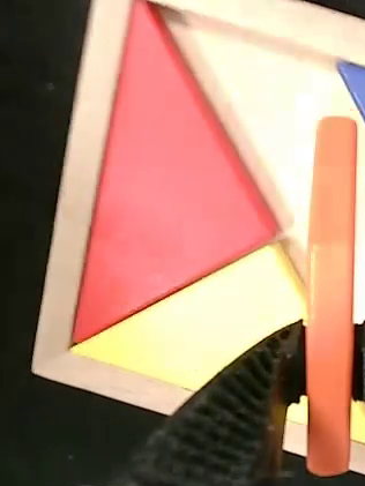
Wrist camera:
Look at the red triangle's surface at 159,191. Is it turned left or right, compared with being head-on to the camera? left
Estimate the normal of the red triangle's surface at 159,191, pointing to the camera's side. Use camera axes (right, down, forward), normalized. x=-0.37, y=0.14, z=-0.92
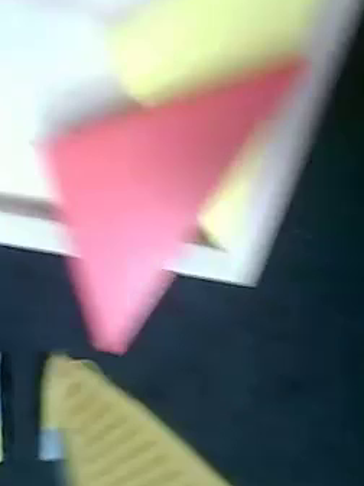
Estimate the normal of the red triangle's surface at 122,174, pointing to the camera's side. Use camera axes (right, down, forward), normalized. x=0.14, y=0.33, z=-0.93
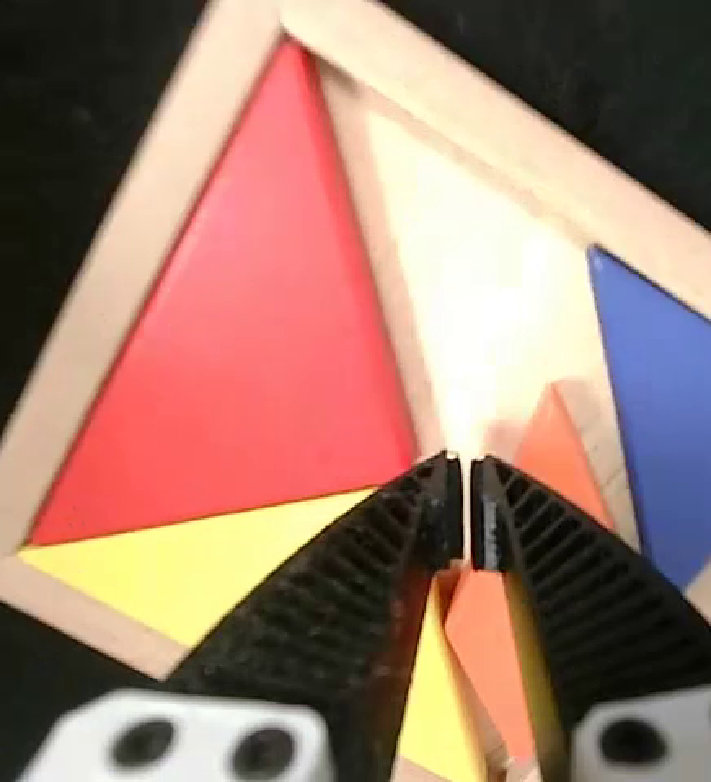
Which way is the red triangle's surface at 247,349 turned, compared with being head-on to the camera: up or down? down
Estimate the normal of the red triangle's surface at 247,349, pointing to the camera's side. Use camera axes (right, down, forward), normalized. x=-0.19, y=0.30, z=-0.93
